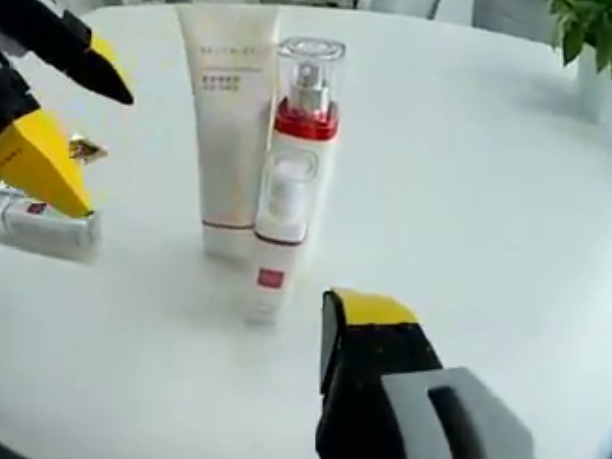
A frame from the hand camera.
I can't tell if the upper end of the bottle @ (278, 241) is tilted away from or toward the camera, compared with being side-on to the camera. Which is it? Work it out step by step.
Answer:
Ends: upper (289, 158); lower (261, 324)
Axis, lower to upper (right, down, forward): (0.14, -0.79, -0.59)
Result: Toward.
